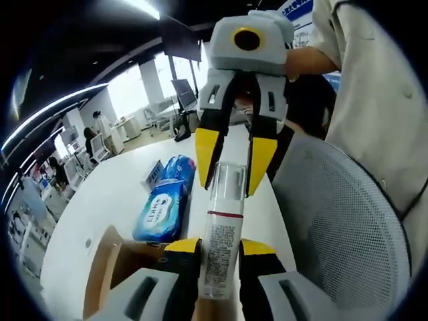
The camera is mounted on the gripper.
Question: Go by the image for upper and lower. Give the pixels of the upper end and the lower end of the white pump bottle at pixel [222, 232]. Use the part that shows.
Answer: [231, 162] and [212, 299]

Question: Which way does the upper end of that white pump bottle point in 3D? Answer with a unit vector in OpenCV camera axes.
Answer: [0.15, -0.89, 0.42]

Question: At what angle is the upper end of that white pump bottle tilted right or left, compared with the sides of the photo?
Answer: 8° right

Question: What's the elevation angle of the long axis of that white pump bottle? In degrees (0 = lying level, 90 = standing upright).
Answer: 29°

